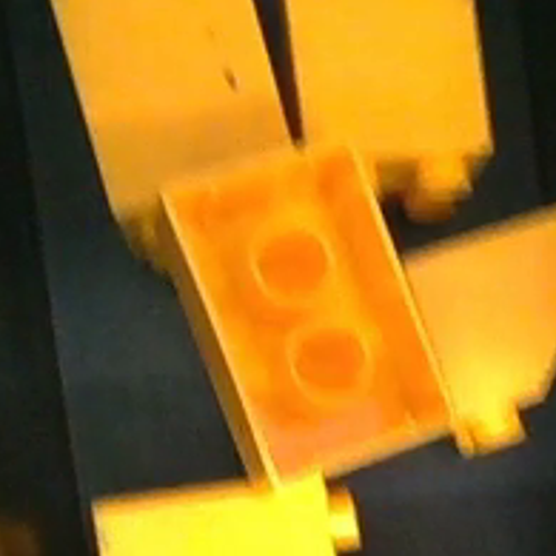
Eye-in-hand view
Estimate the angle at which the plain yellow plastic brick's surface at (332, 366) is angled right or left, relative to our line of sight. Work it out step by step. Normal (right, down, forward): [0.04, -0.26, -0.96]
Result: Right by 5°.
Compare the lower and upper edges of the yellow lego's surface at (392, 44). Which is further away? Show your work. Normal (right, down, forward): [0.03, -0.19, -0.98]
Result: Upper.
